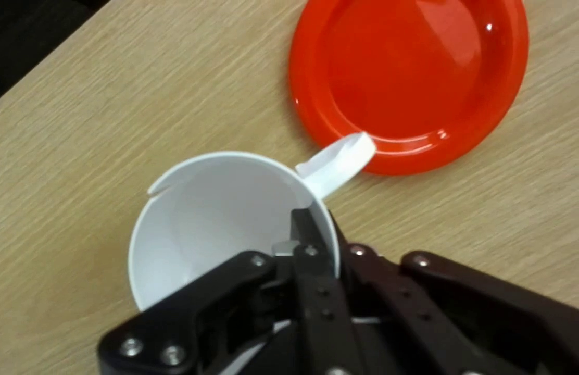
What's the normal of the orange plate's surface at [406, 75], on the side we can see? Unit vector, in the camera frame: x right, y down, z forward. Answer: [0.03, 0.18, -0.98]
